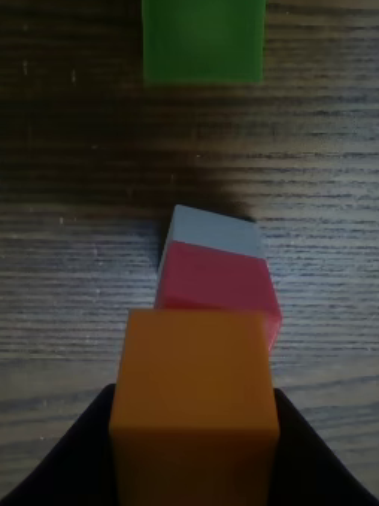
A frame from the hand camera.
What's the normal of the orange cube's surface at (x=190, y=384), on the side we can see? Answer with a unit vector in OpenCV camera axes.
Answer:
x=0.03, y=-0.79, z=-0.61
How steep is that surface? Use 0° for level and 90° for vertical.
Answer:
78 degrees.
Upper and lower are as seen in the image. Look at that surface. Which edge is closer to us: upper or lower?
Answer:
The lower edge.
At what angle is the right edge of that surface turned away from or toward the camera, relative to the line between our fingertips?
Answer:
3 degrees away from the camera.
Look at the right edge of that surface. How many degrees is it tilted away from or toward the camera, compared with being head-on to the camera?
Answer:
3 degrees away from the camera.
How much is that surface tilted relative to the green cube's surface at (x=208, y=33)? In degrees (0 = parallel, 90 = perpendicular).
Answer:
78 degrees.
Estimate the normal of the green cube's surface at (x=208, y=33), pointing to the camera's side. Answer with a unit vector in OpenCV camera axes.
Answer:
x=0.01, y=0.43, z=-0.90
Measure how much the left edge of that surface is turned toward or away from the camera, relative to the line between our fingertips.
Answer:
4 degrees toward the camera.
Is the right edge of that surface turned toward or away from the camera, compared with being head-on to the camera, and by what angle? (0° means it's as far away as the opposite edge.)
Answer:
3 degrees away from the camera.
